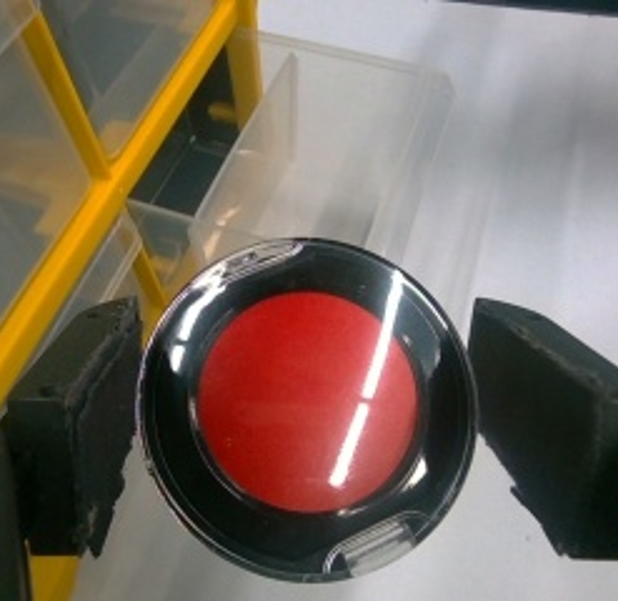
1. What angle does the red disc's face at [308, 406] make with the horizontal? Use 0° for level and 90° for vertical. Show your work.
Normal (right, down, forward): (0.07, -0.32, -0.95)
Up: (0.01, -0.50, -0.87)
Result: 12°
